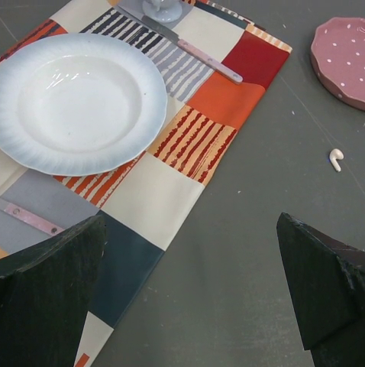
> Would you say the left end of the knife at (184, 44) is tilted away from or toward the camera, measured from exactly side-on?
Away from the camera.
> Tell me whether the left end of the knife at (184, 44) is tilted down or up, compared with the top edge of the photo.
Up.
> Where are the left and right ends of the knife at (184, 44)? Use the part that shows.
(119, 3) and (241, 82)
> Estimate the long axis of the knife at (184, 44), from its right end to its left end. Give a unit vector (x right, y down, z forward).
(-0.79, -0.59, 0.18)
